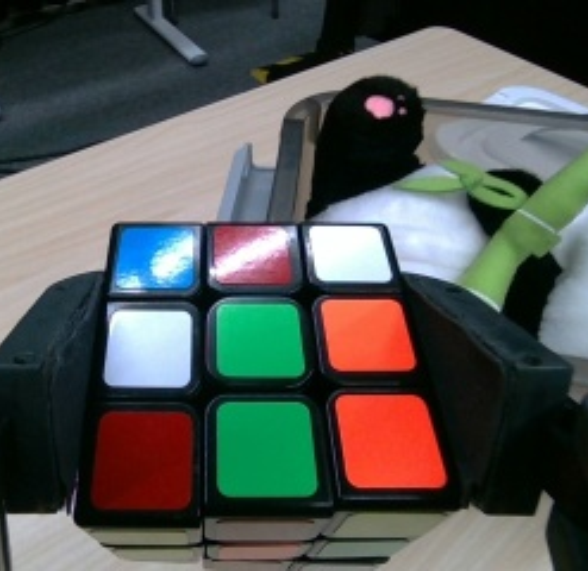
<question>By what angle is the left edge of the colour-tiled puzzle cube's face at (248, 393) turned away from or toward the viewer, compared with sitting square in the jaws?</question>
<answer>0 deg</answer>
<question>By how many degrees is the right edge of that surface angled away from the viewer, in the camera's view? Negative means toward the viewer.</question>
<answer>4</answer>
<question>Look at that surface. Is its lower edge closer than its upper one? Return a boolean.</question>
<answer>true</answer>
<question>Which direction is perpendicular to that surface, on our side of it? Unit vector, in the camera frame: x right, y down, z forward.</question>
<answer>x=0.13, y=-0.56, z=-0.82</answer>
